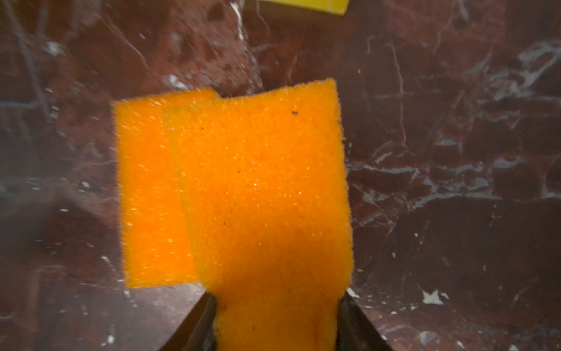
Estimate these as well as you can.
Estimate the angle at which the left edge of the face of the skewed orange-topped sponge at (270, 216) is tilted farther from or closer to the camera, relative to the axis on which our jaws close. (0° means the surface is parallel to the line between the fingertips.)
Farther from the camera by 4°

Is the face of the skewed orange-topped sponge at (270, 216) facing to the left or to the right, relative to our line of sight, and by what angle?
To the left by 4°

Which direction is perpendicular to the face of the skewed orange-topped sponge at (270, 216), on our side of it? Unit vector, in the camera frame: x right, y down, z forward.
x=-0.02, y=0.02, z=-1.00

